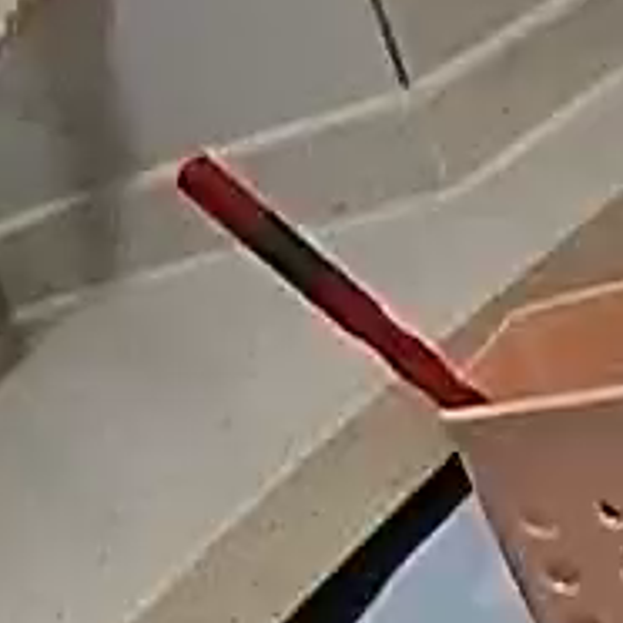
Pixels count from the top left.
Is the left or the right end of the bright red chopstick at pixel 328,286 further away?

right

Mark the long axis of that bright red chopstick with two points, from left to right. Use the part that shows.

183,163 and 475,409

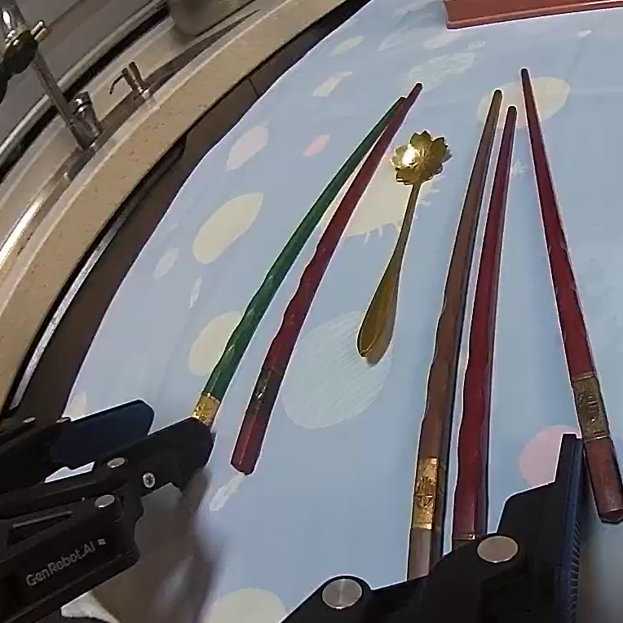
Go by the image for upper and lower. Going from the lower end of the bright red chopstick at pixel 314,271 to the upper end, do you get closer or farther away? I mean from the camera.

farther away

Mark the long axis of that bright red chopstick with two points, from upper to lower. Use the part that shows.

421,84 and 240,472

